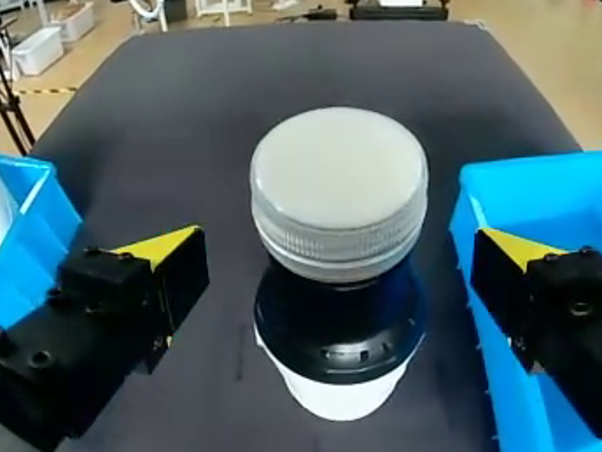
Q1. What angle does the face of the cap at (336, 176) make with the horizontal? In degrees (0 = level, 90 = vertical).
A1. 4°

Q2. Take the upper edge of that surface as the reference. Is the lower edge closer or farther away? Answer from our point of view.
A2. closer

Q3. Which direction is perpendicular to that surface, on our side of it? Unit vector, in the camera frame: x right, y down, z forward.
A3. x=-0.09, y=-0.54, z=-0.84

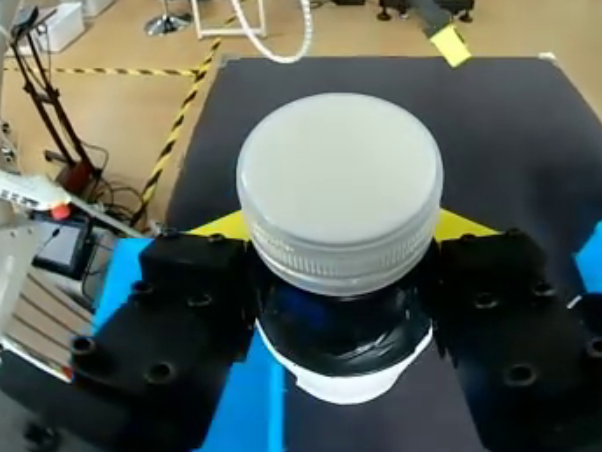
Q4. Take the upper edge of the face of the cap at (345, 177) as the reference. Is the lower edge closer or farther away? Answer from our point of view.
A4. closer

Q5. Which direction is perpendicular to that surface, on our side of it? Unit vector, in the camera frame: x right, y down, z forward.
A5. x=-0.11, y=-0.36, z=-0.93

